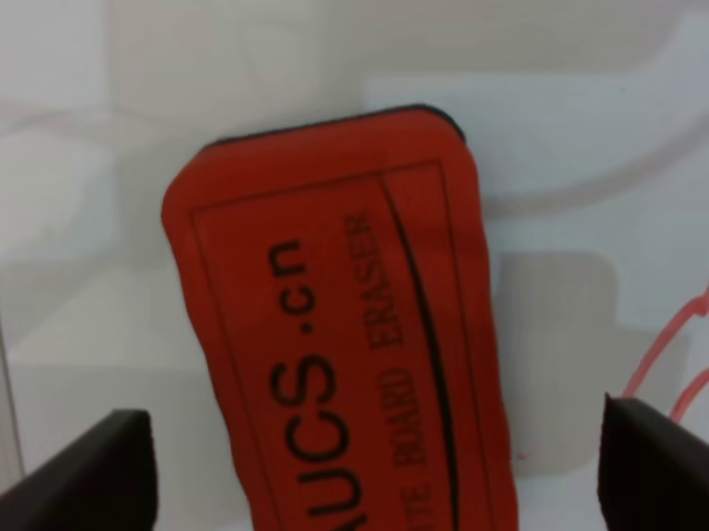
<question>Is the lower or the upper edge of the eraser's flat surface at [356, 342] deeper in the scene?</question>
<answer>the lower edge</answer>
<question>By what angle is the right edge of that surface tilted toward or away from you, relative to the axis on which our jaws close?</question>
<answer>0°</answer>
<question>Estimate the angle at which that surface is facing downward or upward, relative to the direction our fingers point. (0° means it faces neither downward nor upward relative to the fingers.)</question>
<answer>0°</answer>
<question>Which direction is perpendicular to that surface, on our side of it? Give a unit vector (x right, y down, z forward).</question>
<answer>(0.00, 0.38, -0.92)</answer>
